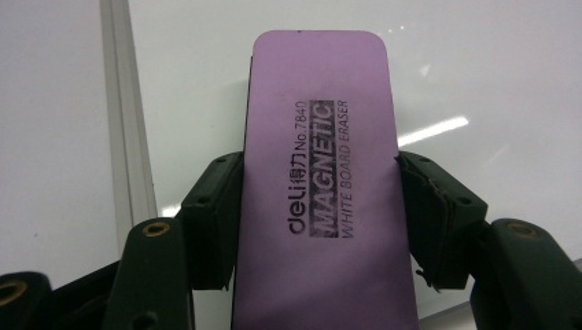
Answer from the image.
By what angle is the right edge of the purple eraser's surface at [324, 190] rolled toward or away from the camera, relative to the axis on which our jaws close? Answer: 0°
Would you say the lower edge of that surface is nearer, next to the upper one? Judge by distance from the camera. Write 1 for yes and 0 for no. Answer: 1
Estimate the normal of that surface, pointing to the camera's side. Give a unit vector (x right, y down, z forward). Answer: [0.00, -0.32, -0.95]
